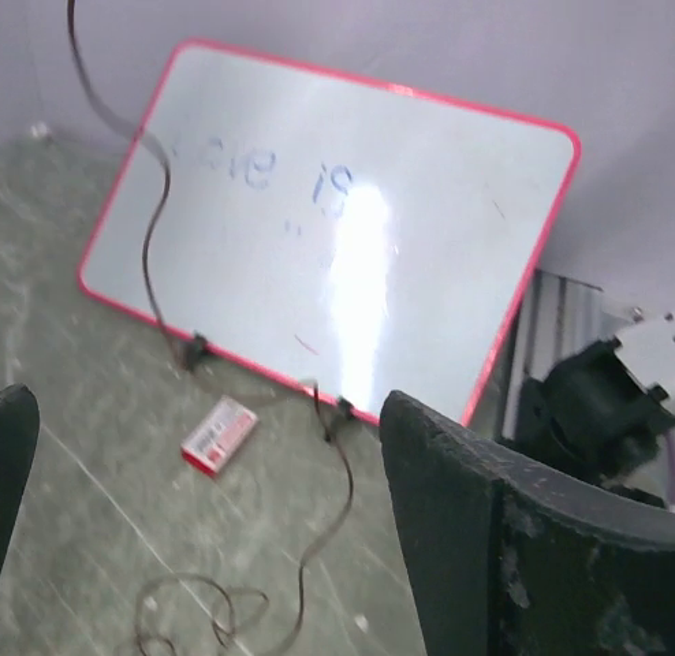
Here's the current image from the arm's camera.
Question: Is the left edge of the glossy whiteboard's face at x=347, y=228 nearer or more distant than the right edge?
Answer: More distant

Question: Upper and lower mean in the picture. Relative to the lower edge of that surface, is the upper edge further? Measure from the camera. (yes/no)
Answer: Yes

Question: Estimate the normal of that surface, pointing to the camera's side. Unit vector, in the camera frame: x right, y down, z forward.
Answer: (-0.16, -0.14, -0.98)

